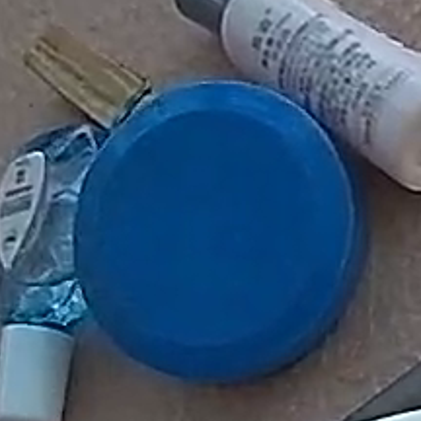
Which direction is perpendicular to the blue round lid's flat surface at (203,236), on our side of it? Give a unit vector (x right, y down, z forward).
[-0.34, -0.16, -0.93]
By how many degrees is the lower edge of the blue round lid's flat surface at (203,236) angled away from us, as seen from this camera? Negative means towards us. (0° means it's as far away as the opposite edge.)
-8
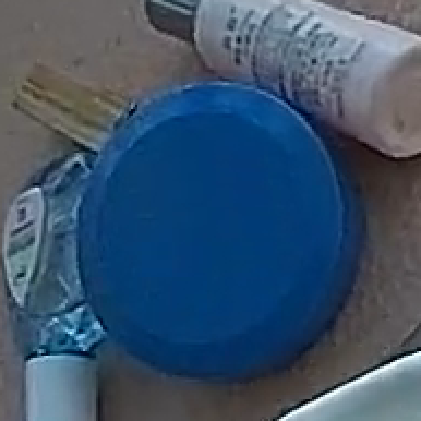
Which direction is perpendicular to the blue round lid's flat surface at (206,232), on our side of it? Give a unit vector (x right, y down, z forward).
[-0.41, -0.14, -0.90]
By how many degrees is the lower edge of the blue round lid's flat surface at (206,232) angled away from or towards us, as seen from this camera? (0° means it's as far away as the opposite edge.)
8 degrees towards
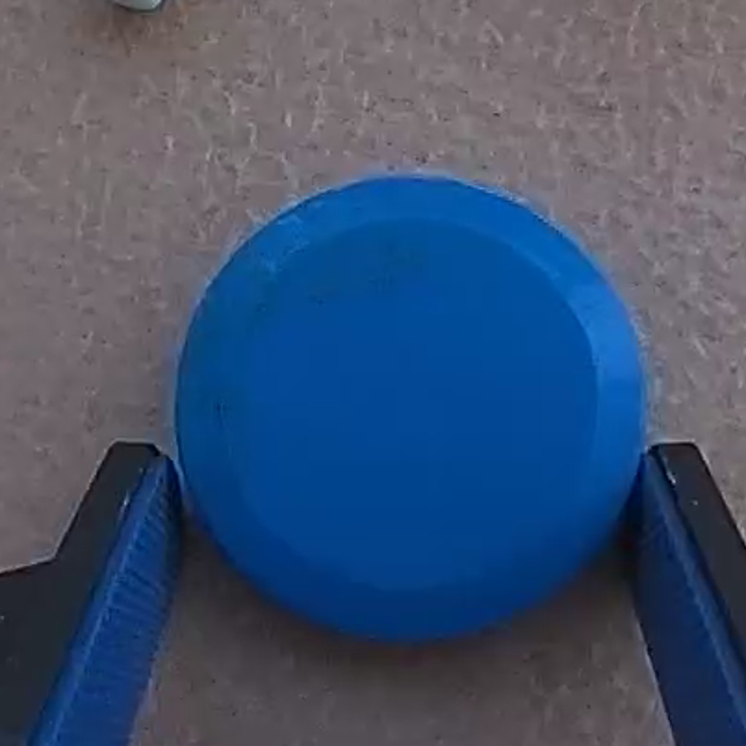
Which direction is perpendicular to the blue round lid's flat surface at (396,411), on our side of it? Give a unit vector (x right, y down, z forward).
[-0.03, -0.04, -1.00]
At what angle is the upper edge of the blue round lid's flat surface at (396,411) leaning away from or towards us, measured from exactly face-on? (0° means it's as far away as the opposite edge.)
1 degree away
